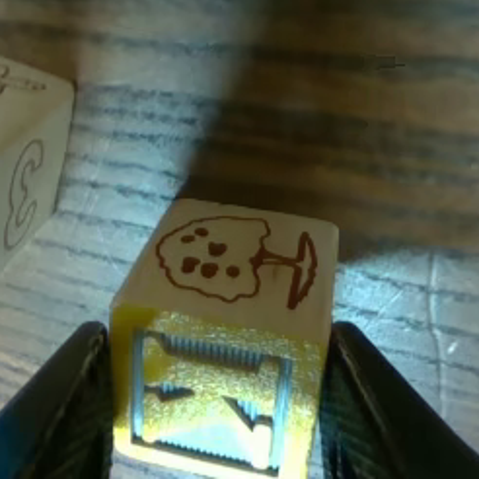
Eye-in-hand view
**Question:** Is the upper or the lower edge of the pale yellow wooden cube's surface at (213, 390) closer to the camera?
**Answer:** Upper

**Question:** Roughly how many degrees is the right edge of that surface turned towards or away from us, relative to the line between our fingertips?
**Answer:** 11° towards

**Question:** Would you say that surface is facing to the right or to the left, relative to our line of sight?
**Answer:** Left

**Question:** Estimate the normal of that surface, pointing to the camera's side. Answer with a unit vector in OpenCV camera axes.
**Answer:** [-0.16, 0.46, -0.87]

